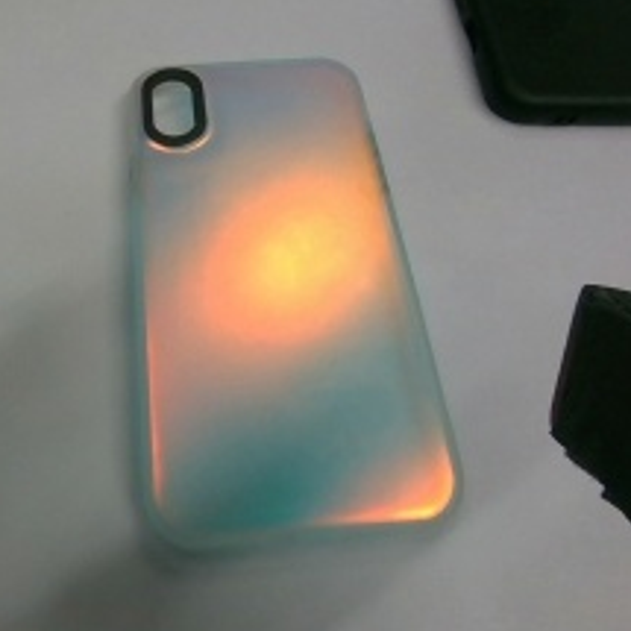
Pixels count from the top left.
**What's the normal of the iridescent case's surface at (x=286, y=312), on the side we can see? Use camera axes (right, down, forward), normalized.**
x=0.19, y=-0.42, z=-0.89

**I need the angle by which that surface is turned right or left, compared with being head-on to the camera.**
right by 10 degrees

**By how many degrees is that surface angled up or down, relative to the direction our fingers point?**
up by 45 degrees

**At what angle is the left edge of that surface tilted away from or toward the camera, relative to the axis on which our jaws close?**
toward the camera by 1 degree

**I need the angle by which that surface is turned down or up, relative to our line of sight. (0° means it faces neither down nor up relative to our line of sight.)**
up by 25 degrees

